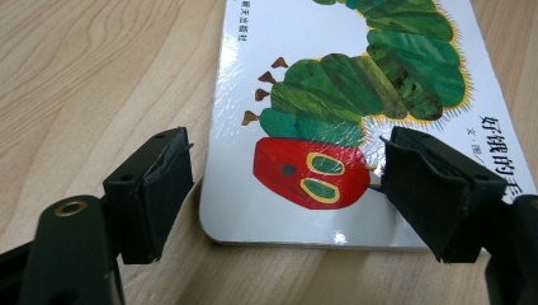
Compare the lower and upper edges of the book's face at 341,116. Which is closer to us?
the lower edge

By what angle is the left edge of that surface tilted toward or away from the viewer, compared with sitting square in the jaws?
toward the viewer by 2°

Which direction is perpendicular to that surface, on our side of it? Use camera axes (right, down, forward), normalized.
(0.04, -0.36, -0.93)

